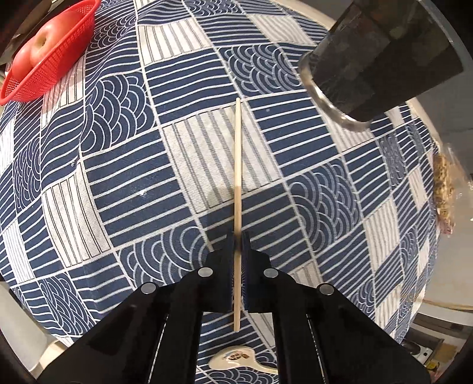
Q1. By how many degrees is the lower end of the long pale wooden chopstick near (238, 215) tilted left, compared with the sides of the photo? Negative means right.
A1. 0

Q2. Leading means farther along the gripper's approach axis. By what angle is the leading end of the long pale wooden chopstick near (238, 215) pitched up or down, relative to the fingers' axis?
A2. Up by 68°.

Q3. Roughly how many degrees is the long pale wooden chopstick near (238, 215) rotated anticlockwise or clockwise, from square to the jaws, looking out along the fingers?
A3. 0°.

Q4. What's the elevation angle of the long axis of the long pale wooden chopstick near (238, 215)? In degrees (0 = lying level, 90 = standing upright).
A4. 2°.

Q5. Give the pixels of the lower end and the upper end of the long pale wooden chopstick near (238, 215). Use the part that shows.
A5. (237, 331) and (237, 97)

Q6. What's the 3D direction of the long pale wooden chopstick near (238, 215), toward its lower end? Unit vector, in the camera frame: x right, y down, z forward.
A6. (0.00, 0.99, -0.11)

